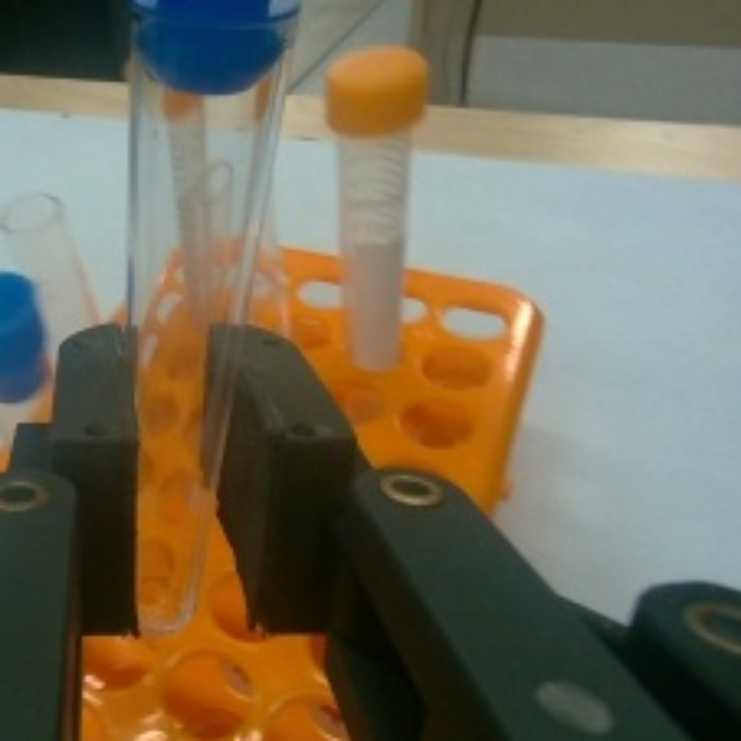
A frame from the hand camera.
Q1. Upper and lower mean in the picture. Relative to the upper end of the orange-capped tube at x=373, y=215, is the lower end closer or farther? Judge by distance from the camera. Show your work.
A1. Ends: lower x=370, y=368; upper x=376, y=48
Axis, upper to lower (right, down, forward): x=-0.01, y=0.68, z=0.73
Result: Farther

